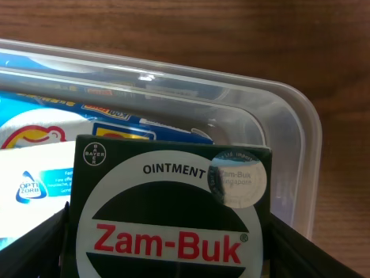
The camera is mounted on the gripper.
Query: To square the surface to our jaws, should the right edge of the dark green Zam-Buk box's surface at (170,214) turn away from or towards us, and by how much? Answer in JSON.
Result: {"turn": "away", "degrees": 2}
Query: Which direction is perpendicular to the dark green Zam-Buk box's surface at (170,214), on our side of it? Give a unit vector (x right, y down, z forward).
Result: [0.04, -0.14, -0.99]
